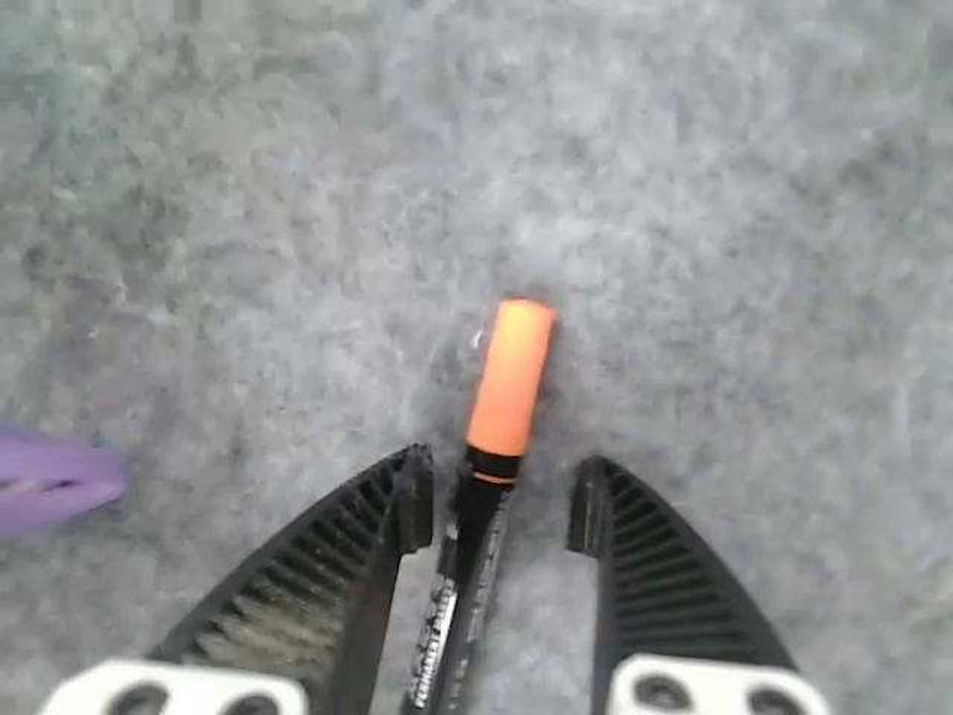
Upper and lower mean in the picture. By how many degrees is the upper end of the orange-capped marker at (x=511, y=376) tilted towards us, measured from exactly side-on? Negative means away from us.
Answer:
8
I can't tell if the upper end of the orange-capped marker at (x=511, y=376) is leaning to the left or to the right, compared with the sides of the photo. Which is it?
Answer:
Right.
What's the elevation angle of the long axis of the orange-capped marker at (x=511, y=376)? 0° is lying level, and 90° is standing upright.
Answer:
0 degrees.
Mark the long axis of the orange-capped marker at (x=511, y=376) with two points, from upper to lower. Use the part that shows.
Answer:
(x=529, y=299) and (x=493, y=454)
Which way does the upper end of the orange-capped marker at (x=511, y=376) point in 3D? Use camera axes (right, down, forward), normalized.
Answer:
x=0.22, y=-0.97, z=-0.12
